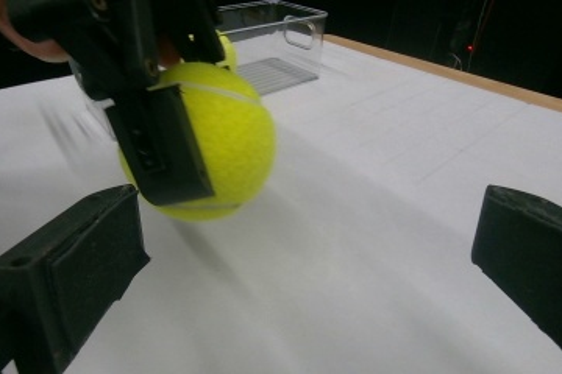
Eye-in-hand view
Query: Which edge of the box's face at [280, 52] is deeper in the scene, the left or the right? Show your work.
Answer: Normal (right, down, forward): x=0.63, y=0.50, z=-0.60
Result: the right edge
